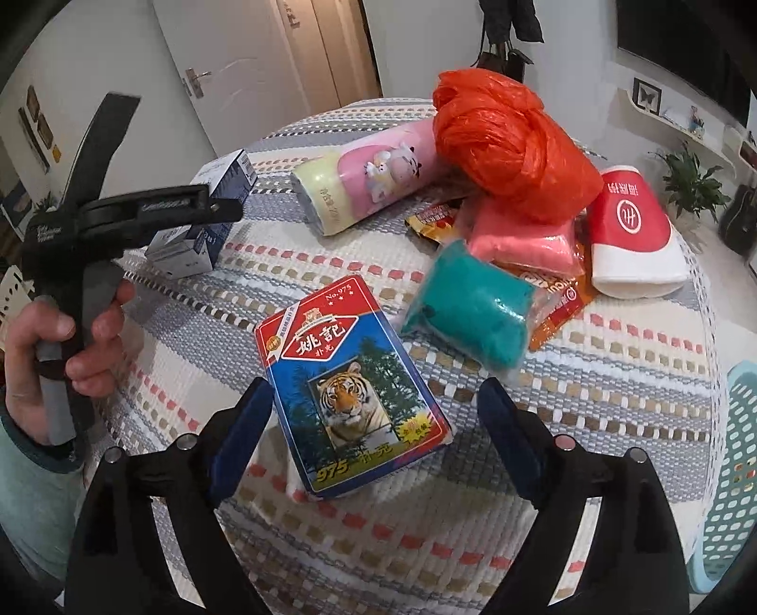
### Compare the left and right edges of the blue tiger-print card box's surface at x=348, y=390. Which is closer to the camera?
right

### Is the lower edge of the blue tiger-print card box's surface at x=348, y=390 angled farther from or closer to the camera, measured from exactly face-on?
closer

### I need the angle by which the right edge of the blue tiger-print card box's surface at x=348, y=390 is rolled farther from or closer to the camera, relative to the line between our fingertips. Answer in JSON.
{"direction": "closer", "degrees": 9}

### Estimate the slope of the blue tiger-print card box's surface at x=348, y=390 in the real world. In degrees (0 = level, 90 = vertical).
1 deg

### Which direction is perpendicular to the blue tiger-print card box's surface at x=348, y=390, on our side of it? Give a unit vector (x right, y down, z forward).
x=-0.15, y=-0.52, z=-0.84

